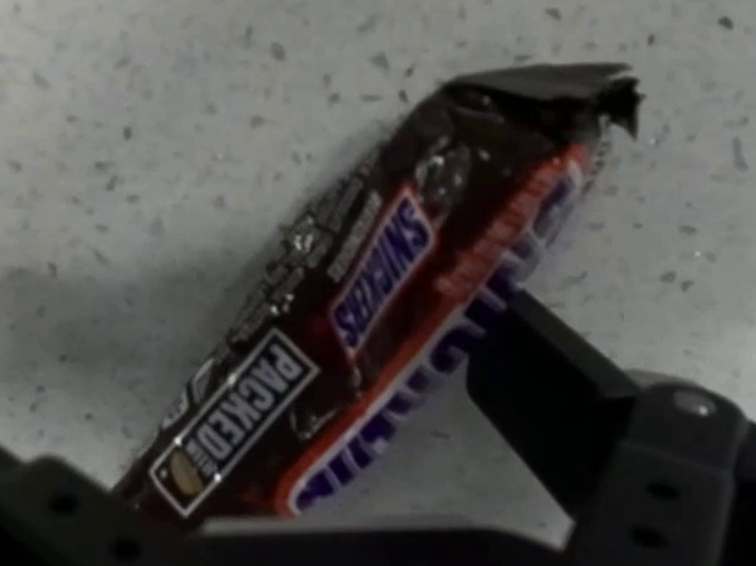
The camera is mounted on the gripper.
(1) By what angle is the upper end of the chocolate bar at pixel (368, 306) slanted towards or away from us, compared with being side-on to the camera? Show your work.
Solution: Ends: upper (586, 43); lower (171, 544)
Axis, lower to upper (right, down, forward): (0.60, -0.77, -0.22)
Result: 16° towards.
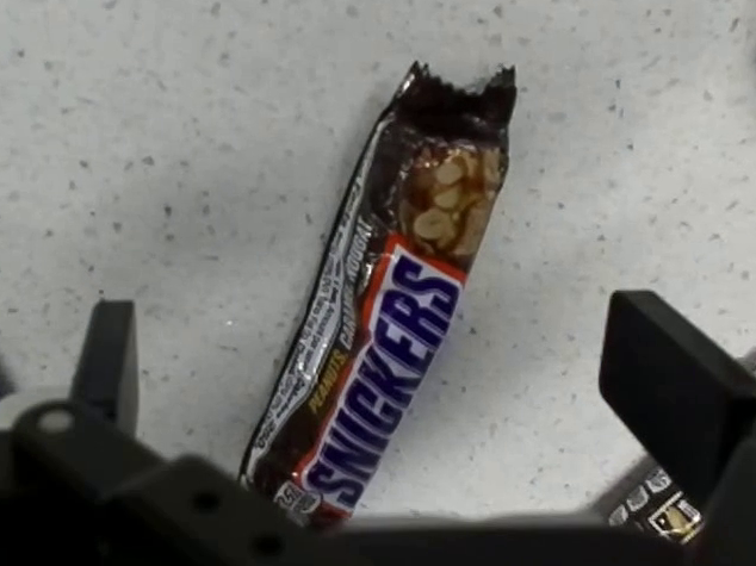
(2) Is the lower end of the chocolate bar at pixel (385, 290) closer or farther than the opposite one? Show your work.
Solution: Ends: lower (293, 519); upper (478, 58)
Axis, upper to lower (right, down, forward): (-0.34, 0.88, 0.34)
Result: Farther.
